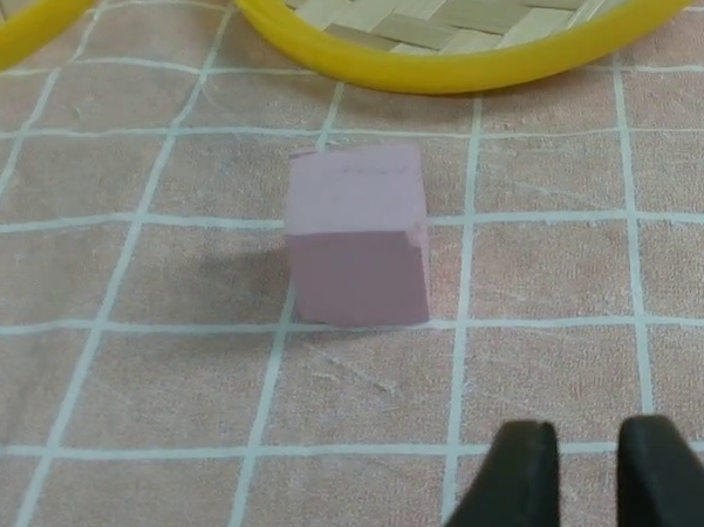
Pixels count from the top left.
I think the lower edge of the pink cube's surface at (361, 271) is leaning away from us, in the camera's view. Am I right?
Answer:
yes
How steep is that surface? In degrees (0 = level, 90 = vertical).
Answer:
90 deg
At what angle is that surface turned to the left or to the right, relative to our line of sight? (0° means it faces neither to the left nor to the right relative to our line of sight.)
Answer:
left by 5 deg
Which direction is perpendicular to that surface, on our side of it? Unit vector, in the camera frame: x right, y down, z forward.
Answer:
(-0.07, 0.71, -0.70)
